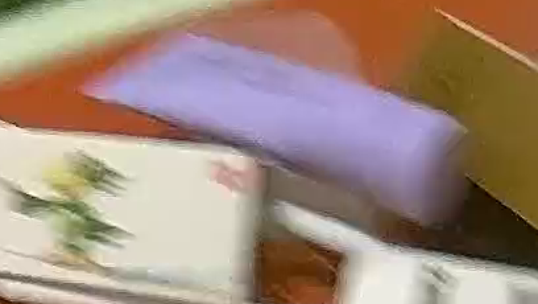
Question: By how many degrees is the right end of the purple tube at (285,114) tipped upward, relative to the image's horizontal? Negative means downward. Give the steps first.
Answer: Ends: right (467,180); left (100,55)
Result: -19

